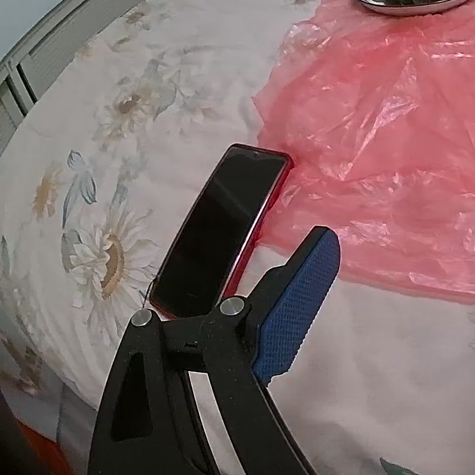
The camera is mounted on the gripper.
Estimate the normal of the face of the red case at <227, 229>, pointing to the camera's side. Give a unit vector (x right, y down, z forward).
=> x=-0.49, y=-0.47, z=-0.73
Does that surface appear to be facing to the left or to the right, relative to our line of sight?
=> to the left
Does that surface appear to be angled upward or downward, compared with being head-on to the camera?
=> upward
